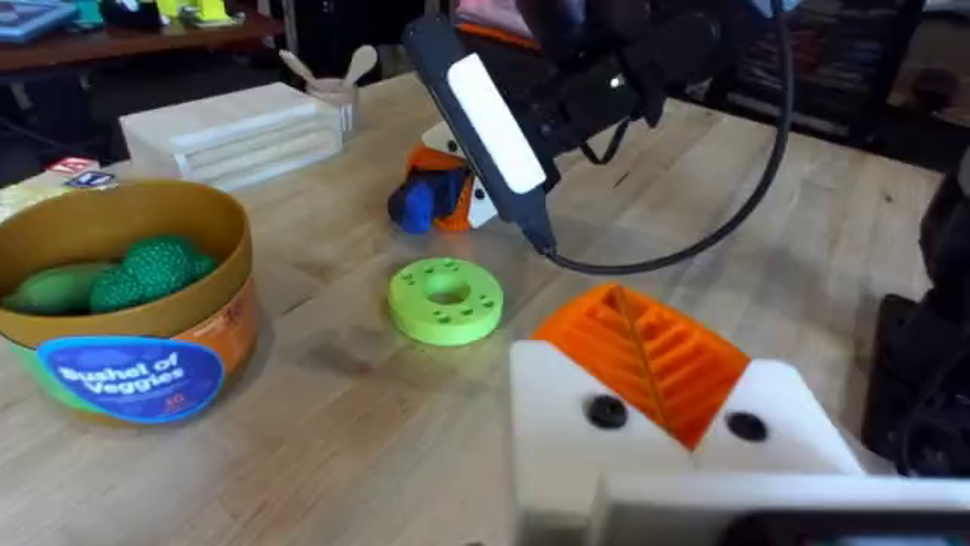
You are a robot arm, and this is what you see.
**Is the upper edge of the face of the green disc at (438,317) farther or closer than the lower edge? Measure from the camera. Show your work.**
Normal (right, down, forward): (0.08, -0.81, -0.58)
Result: Farther.

